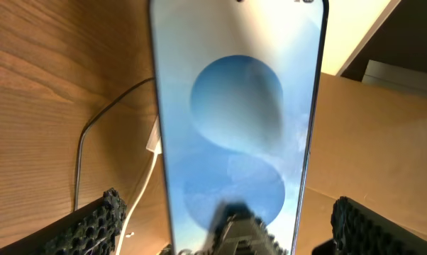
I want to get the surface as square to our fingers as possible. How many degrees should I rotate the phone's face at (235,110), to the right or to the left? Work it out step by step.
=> Normal (right, down, forward): [0.01, 0.34, -0.94]
Fingers: [0.06, -0.44, 0.90]
Result: turn it left by 4°
